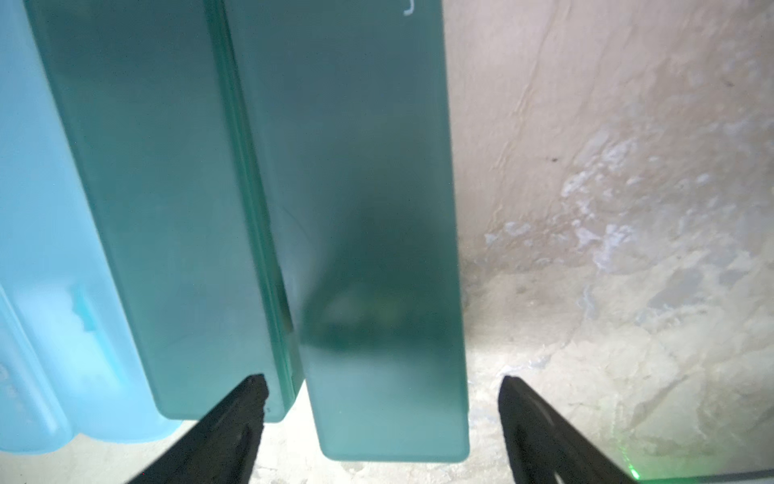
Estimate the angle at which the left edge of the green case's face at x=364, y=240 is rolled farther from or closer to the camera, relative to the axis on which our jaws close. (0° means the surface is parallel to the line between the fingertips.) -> 8 degrees farther from the camera
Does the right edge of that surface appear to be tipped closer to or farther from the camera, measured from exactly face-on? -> Closer to the camera
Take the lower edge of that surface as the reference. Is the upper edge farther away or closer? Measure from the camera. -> Closer
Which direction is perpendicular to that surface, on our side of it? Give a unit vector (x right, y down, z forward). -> [-0.14, 0.24, -0.96]
